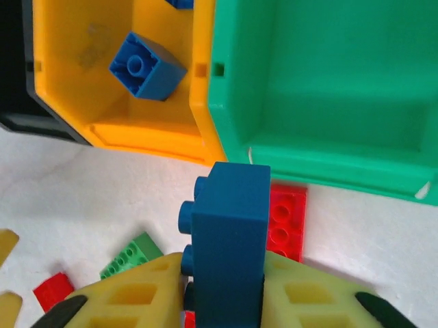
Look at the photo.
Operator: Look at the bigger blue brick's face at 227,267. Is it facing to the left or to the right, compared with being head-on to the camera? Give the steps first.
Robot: Normal (right, down, forward): (-0.14, 0.41, -0.90)
Result: left
